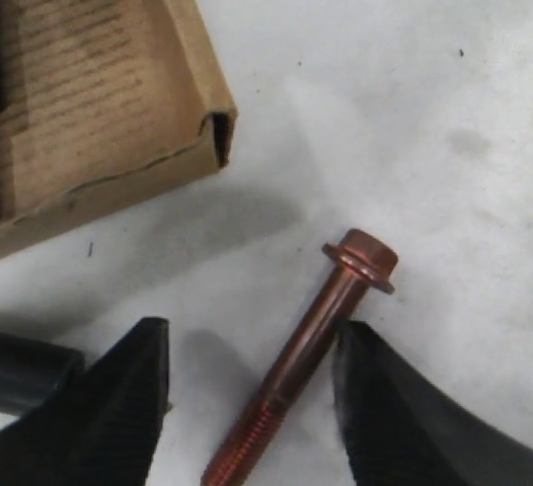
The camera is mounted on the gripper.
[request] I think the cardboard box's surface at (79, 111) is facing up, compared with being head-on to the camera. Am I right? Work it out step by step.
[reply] Normal (right, down, forward): [0.03, -0.10, -0.99]
Result: Yep.
